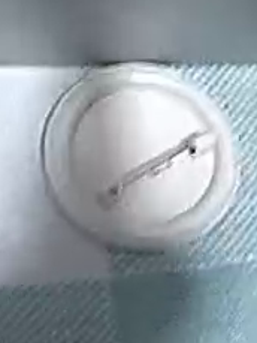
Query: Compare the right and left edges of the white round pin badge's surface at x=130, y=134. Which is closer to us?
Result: the left edge
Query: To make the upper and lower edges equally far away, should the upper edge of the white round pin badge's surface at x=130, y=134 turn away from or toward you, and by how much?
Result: turn it 21° toward me
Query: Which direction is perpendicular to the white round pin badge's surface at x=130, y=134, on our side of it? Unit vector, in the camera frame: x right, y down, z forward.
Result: (0.22, -0.31, -0.93)
